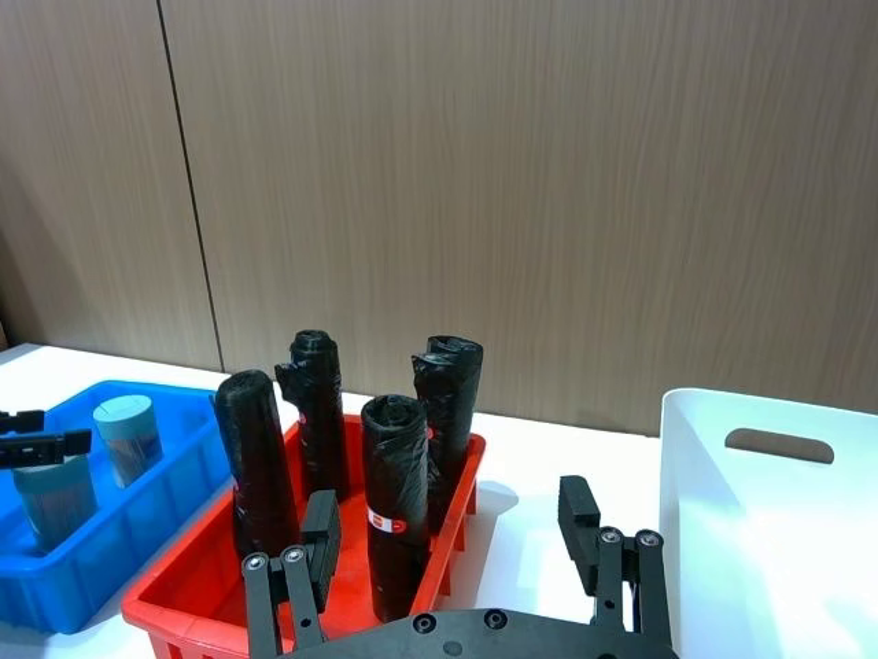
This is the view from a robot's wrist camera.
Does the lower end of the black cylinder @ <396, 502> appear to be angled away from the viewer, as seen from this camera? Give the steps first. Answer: Ends: lower <395, 620>; upper <397, 395>
Axis, upper to lower (right, down, forward): [-0.04, 0.94, 0.35]
Result: yes
